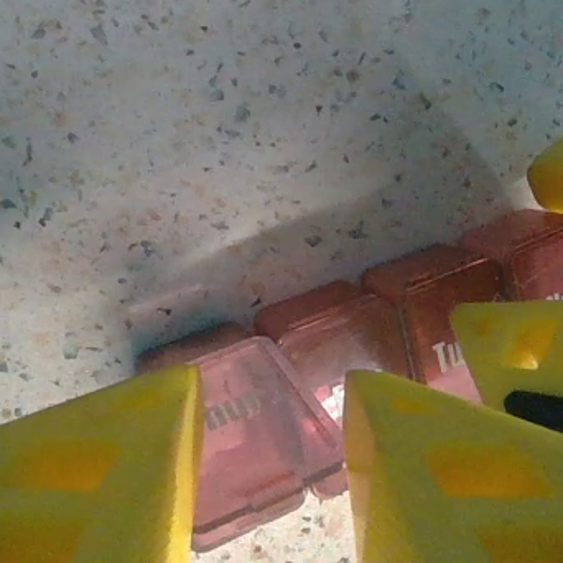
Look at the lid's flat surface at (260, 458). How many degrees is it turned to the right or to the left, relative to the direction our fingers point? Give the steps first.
Normal (right, down, forward): [0.33, 0.26, -0.91]
Fingers: [-0.01, -0.60, 0.80]
Result: Right by 20 degrees
